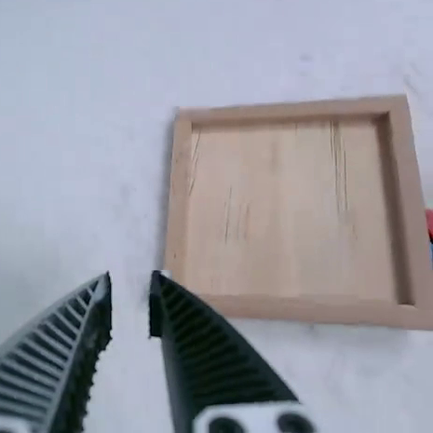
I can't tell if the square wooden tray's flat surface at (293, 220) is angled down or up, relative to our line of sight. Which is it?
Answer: Up
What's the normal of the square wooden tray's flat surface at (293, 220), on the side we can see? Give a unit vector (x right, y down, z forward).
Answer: x=-0.02, y=-0.32, z=-0.95
